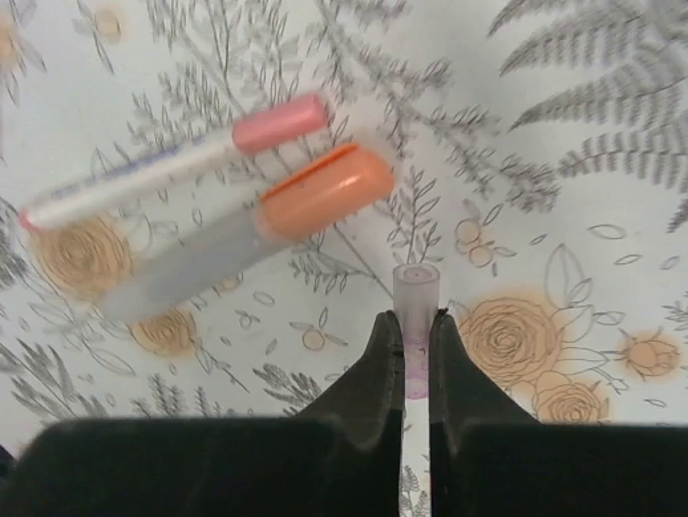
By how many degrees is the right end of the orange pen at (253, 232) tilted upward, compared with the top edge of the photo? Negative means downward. 30
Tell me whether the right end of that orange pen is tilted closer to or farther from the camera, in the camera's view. Closer
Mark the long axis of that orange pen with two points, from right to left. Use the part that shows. (383, 157) and (106, 319)
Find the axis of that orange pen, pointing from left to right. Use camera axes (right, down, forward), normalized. x=0.81, y=-0.44, z=-0.38
